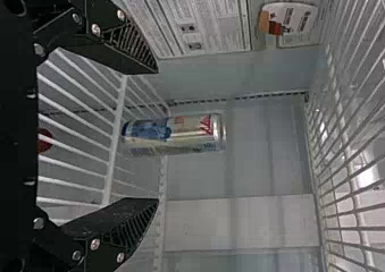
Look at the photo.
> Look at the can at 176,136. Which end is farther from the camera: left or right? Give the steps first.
Ends: right 225,132; left 121,140
Axis, left to right (right, down, forward): [0.97, -0.07, -0.25]
Result: Left.
